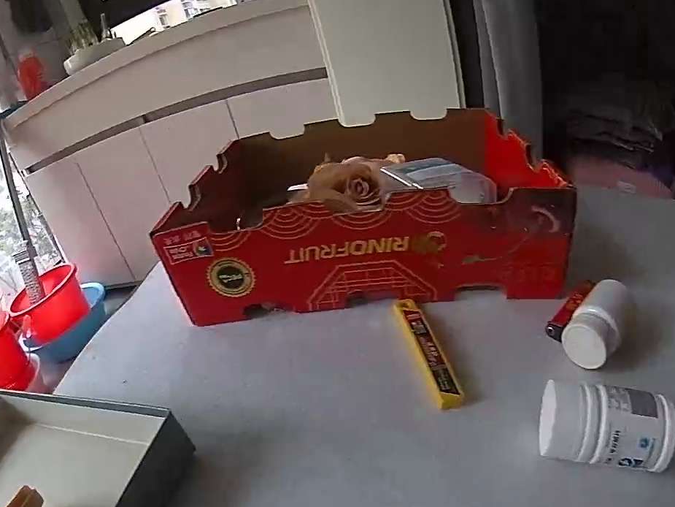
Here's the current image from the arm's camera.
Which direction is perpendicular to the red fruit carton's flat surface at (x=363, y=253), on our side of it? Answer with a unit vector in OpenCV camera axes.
(-0.05, 0.51, -0.86)
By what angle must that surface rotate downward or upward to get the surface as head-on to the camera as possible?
Turn it 31 degrees upward.
